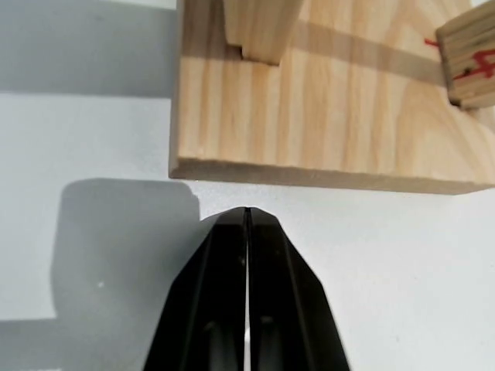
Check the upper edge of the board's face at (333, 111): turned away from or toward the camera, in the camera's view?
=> Away.
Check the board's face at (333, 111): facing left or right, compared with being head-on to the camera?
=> Right.
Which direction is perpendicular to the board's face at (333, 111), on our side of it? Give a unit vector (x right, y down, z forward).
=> x=0.28, y=-0.18, z=-0.94
